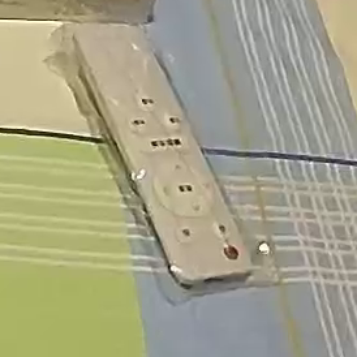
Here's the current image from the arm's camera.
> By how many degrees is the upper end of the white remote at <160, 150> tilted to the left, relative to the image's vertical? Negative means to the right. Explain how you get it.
Ends: upper <95, 14>; lower <221, 287>
Result: 25
